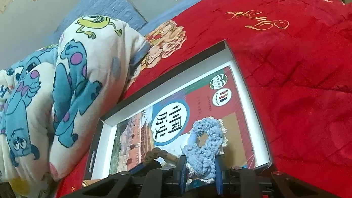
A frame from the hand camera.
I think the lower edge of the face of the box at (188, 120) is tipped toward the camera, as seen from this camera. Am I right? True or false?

true

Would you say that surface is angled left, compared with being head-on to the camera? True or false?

true

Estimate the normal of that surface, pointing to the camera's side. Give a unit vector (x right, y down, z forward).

x=-0.60, y=-0.58, z=-0.55

